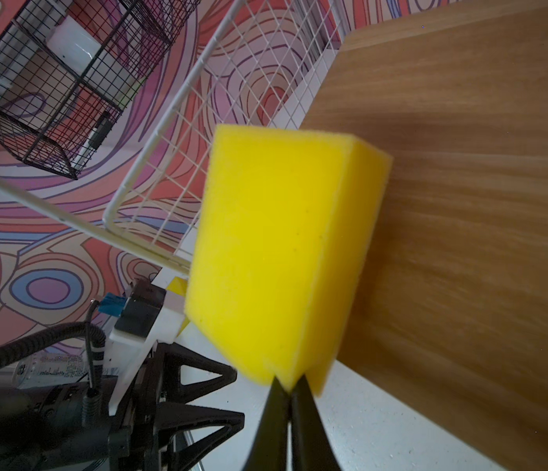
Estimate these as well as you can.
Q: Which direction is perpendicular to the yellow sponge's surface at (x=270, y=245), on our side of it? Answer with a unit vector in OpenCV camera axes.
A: [-0.61, -0.04, -0.79]
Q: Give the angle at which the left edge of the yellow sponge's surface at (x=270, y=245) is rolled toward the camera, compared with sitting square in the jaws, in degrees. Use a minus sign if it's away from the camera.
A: -35
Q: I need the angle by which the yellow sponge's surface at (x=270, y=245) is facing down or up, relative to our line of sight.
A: Up by 1°
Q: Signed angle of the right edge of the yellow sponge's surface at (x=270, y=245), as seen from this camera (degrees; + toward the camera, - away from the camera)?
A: 38
